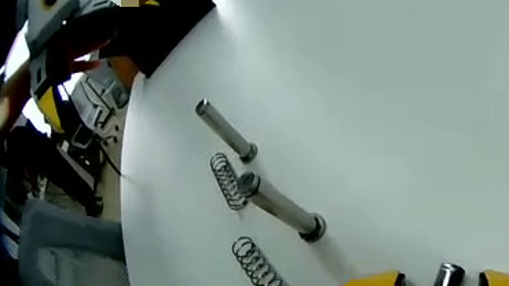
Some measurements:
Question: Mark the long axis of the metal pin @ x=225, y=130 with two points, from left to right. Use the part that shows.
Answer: x=198, y=102 and x=254, y=157

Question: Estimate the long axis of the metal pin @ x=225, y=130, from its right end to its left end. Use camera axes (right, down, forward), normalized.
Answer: x=-0.60, y=-0.54, z=-0.59

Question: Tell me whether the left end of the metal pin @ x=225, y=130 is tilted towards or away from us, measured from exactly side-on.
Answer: towards

